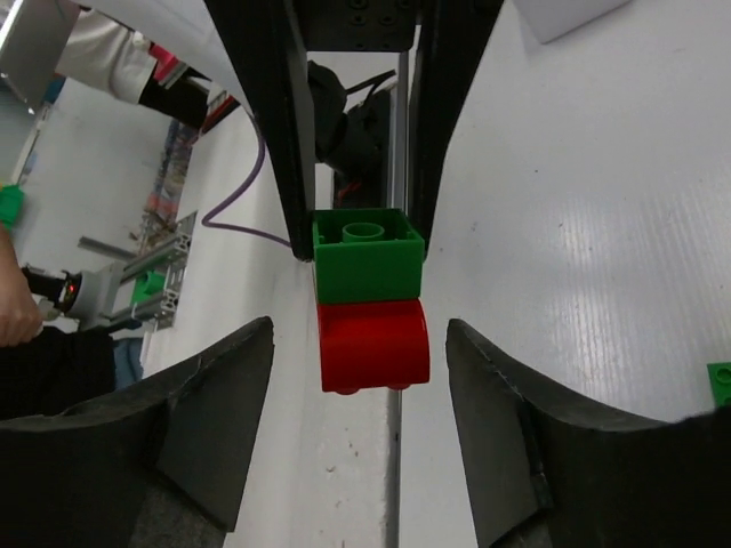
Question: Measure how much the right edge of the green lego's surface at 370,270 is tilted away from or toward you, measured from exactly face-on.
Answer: away from me by 9°

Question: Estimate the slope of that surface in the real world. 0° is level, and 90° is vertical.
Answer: 70°

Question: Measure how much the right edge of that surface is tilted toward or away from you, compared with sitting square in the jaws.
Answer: away from me by 9°

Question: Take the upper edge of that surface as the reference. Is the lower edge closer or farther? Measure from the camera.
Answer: farther

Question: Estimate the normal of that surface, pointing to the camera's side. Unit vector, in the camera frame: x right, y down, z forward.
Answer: [0.13, 0.49, -0.86]

